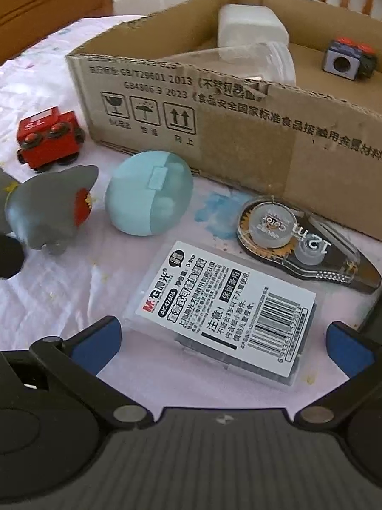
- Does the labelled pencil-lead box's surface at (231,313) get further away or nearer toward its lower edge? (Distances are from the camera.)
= Nearer.
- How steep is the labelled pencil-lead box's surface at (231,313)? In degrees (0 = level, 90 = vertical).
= 1°.
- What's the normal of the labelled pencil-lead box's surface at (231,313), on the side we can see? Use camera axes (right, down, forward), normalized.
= [-0.09, -0.48, -0.87]
